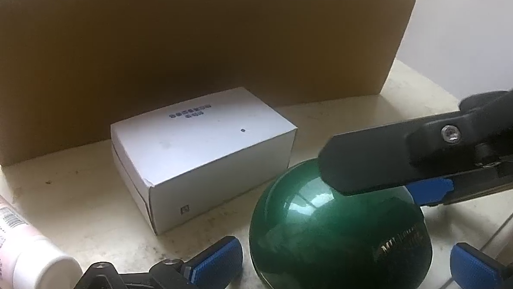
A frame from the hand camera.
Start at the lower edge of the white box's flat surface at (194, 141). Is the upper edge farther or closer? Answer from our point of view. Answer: Farther
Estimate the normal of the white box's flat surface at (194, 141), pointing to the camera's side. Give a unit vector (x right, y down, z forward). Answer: (0.12, -0.78, -0.61)
